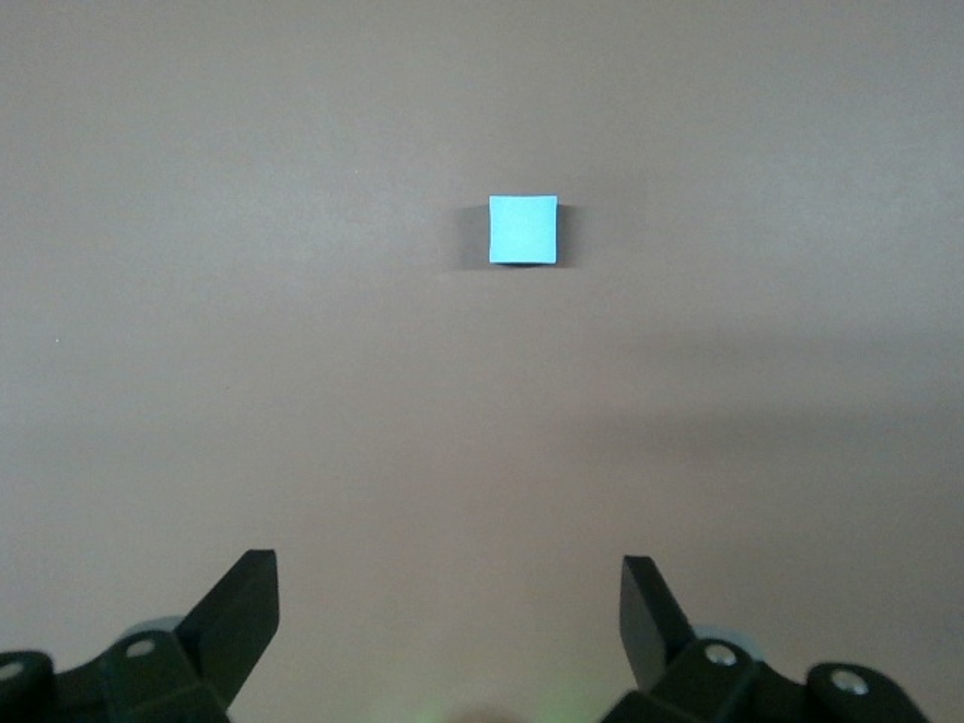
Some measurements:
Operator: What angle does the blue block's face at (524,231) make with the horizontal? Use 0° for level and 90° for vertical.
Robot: 3 degrees
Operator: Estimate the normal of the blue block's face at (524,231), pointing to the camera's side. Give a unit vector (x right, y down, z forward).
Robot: (-0.03, 0.17, -0.99)
